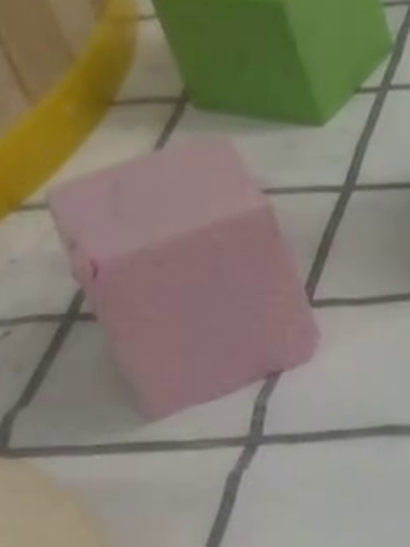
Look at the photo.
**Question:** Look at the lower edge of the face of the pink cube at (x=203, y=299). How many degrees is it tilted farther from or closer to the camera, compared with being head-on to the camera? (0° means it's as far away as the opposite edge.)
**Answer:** Farther from the camera by 31°

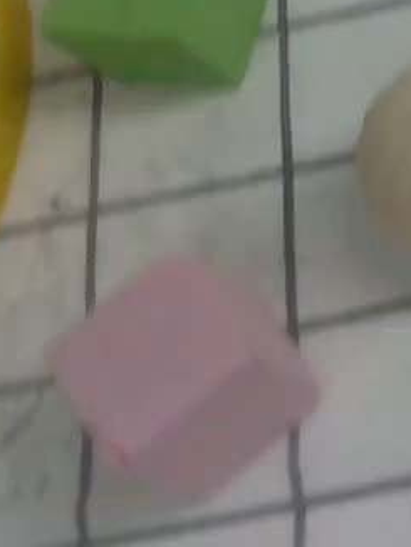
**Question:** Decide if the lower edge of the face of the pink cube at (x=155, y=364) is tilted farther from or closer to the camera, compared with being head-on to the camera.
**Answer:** Closer to the camera

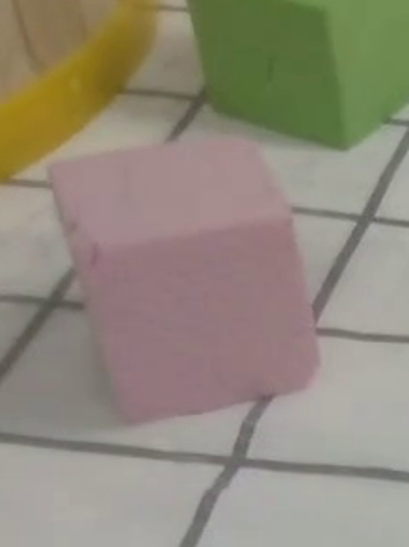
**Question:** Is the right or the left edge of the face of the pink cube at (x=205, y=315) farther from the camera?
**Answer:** The right edge

